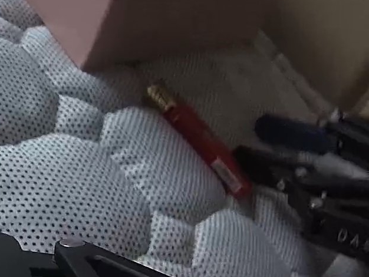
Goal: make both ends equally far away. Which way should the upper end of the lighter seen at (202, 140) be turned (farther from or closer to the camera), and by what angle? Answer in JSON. {"turn": "closer", "degrees": 6}
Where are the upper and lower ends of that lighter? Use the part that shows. (150, 84) and (249, 199)
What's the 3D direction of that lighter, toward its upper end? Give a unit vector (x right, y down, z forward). (-0.68, -0.72, 0.13)
